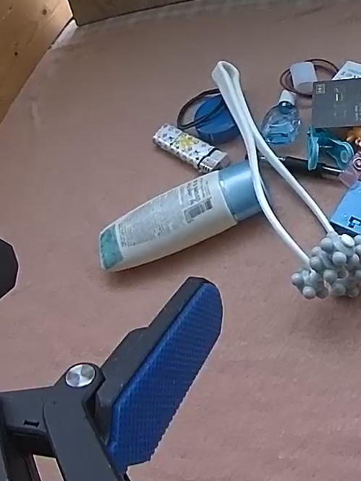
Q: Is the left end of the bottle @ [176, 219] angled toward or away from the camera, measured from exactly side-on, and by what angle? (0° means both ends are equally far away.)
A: away by 18 degrees
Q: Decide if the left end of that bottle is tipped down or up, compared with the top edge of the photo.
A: down
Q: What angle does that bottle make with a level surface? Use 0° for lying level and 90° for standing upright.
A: 3 degrees
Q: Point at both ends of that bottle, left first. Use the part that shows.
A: [98, 259] and [255, 180]
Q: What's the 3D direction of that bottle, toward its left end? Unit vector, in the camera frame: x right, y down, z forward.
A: (-0.85, 0.42, 0.32)
